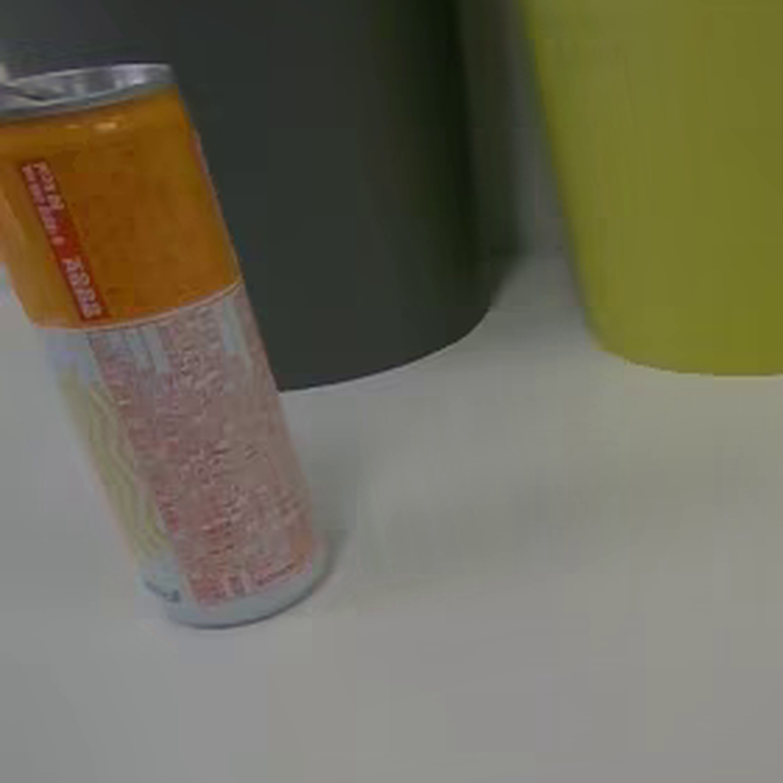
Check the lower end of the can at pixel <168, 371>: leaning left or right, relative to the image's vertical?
Right

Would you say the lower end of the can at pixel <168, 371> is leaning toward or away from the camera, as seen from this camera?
Away

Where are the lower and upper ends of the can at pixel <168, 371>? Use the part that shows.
<253, 620> and <64, 70>

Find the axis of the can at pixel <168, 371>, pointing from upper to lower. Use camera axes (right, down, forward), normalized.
(0.17, 0.91, 0.37)

